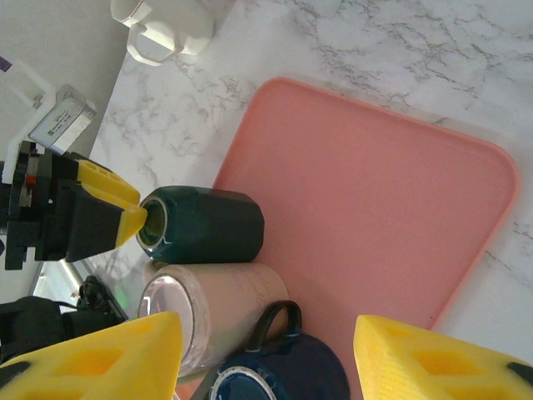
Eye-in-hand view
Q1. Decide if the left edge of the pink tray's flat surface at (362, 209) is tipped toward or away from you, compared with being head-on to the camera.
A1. Away from me

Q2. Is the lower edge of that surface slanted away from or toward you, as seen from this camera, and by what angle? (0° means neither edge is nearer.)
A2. 7 deg toward me

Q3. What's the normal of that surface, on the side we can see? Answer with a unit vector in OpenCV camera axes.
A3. (-0.60, -0.13, -0.79)

